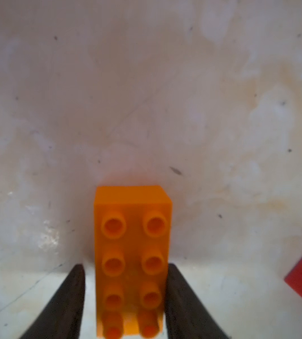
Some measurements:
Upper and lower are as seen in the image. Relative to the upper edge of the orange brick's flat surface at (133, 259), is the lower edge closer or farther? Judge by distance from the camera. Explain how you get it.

Normal (right, down, forward): [0.21, 0.17, -0.96]
Result: Farther.

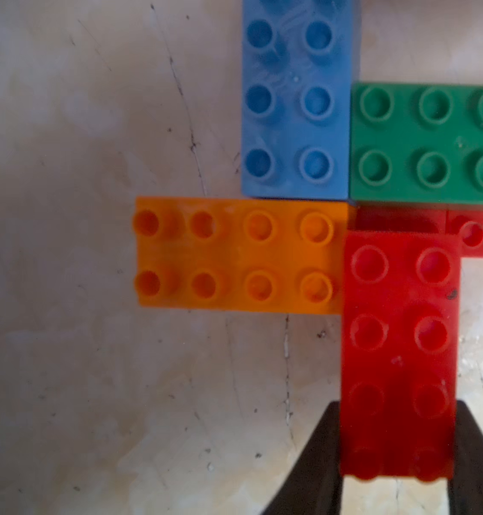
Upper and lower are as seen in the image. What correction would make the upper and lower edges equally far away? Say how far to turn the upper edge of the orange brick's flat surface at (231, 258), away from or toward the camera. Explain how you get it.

Normal (right, down, forward): [-0.48, 0.08, -0.87]
Result: Turn it 6° away from the camera.

